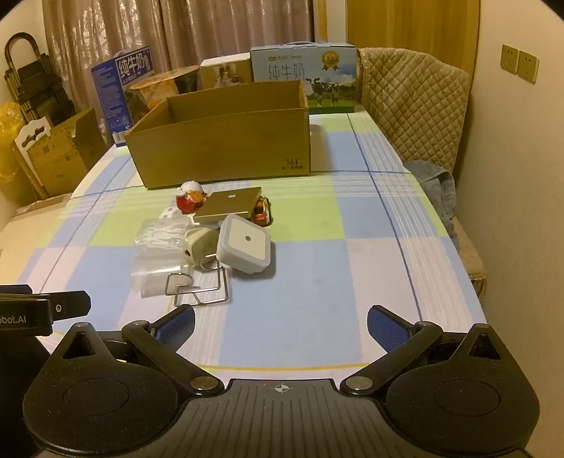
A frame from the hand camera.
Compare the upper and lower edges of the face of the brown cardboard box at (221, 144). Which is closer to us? the upper edge
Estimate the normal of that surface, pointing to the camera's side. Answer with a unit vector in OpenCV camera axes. x=-0.01, y=0.72, z=-0.69
